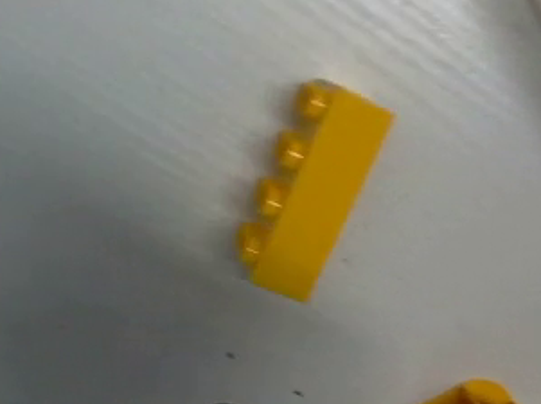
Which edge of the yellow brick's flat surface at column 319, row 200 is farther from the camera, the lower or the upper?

Lower

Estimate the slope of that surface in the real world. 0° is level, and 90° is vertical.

2 deg

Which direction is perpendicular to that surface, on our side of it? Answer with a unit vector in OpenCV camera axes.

x=0.07, y=0.21, z=-0.98

